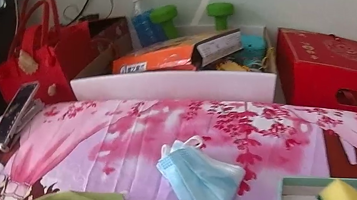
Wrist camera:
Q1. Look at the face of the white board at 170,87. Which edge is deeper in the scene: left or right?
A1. Left

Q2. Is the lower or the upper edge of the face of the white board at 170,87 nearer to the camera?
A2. Upper

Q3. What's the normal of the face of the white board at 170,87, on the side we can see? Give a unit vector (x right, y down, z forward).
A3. (-0.26, 0.37, -0.89)

